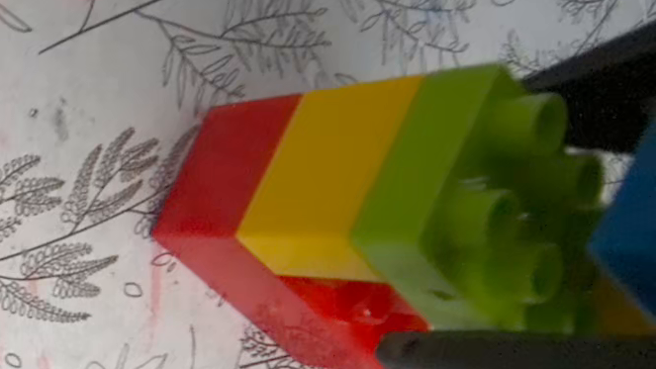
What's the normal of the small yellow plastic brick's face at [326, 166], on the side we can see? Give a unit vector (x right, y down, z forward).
(-0.39, -0.53, -0.75)
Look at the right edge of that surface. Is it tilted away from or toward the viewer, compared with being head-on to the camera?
Toward the viewer.
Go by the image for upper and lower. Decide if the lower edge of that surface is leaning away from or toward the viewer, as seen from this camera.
Toward the viewer.
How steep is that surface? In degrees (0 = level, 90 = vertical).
88 degrees.
